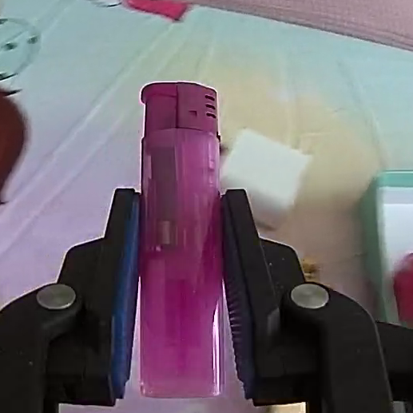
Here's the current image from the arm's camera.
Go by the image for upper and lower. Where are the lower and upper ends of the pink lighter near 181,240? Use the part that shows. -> 181,397 and 180,82
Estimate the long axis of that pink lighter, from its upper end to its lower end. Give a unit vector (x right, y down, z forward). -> [0.02, 1.00, -0.09]
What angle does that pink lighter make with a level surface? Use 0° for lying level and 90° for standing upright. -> 24°
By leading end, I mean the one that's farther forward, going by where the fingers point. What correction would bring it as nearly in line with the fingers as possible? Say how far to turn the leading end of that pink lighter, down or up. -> Turn it 54° down
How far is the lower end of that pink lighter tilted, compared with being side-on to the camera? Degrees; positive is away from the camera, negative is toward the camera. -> -2
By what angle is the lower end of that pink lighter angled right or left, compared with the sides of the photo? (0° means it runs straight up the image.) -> 0°
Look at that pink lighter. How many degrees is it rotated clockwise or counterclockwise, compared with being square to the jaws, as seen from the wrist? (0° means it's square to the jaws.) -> 0°
